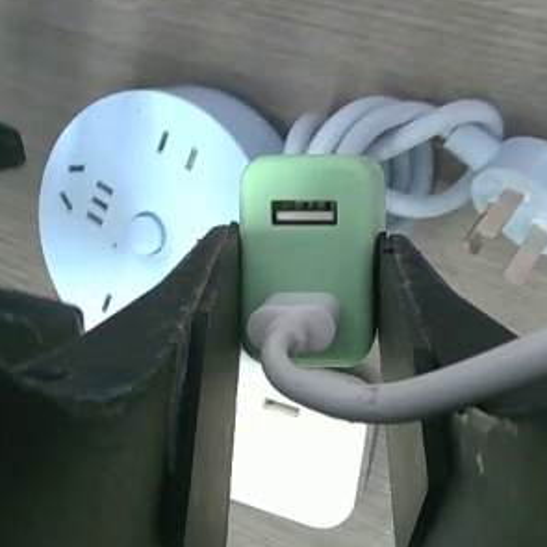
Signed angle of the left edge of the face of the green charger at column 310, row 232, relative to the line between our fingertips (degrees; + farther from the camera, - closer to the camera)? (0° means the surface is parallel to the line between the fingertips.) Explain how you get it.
Normal (right, down, forward): x=-0.16, y=0.03, z=-0.99
Line between the fingertips: x=1.00, y=0.01, z=-0.07
Result: 5
